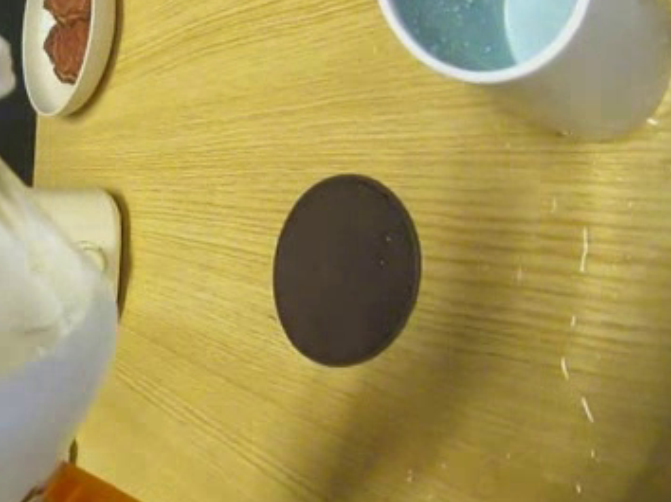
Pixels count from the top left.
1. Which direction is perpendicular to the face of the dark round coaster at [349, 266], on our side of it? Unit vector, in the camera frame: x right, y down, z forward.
x=-0.64, y=-0.03, z=-0.77
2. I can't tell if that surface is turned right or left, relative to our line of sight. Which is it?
Left.
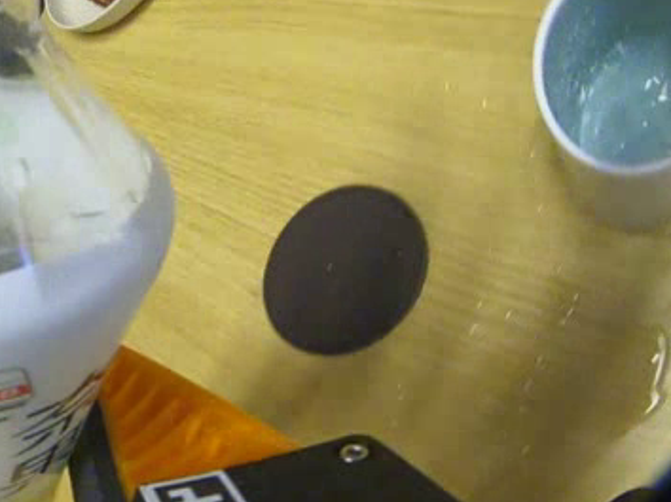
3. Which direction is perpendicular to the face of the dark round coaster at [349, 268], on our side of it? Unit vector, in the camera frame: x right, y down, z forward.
x=-0.46, y=-0.16, z=-0.87
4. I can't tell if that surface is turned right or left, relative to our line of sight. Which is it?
Left.
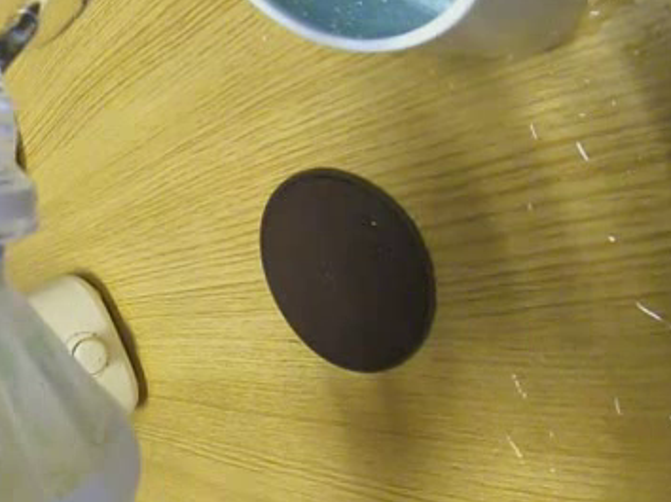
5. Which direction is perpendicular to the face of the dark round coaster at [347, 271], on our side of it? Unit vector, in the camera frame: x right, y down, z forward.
x=-0.59, y=0.29, z=-0.75
